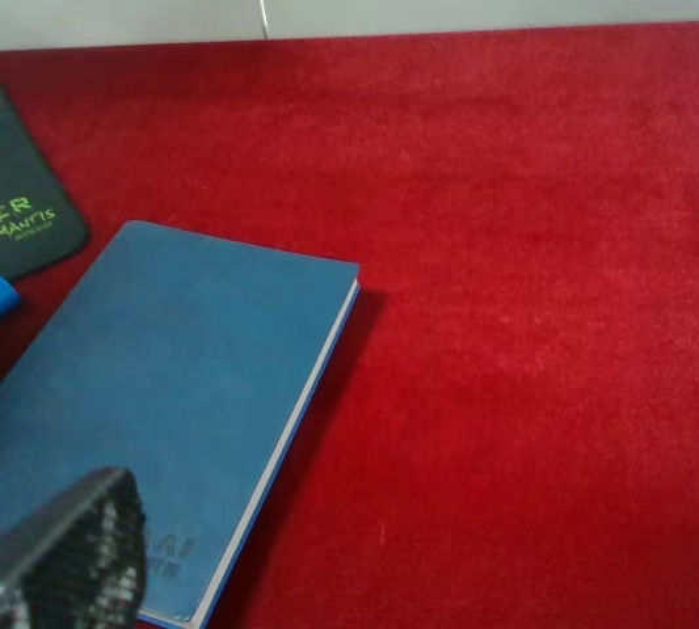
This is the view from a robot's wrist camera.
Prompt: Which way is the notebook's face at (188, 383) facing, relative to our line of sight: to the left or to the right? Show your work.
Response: Normal (right, down, forward): (-0.08, -0.64, -0.76)
Result: left

